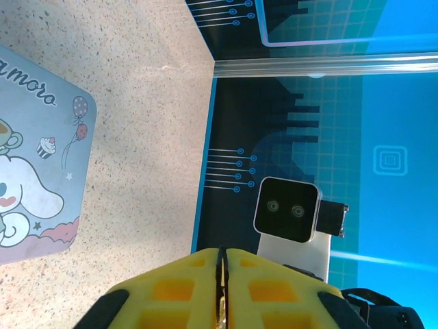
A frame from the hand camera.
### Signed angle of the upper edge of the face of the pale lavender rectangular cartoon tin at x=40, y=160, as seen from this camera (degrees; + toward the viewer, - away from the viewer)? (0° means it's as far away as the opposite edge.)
5

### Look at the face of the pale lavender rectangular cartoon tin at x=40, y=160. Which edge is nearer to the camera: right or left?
the left edge

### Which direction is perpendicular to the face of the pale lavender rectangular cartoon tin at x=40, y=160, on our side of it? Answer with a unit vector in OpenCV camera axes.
(0.96, 0.07, -0.27)

